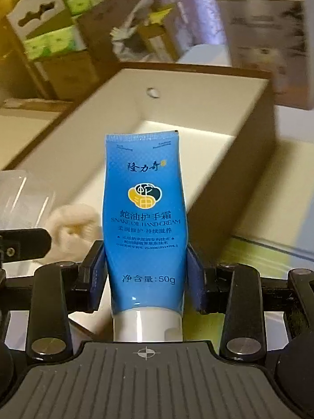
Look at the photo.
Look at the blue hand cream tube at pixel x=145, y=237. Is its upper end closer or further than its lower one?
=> Further
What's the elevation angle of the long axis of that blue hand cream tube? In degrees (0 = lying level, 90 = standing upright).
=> 9 degrees
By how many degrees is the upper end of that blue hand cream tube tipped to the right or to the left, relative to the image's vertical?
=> Left by 3 degrees
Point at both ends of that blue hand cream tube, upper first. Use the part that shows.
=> x=140, y=131 and x=151, y=342
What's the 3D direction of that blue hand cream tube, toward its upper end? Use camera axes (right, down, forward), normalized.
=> [-0.06, -0.84, 0.53]
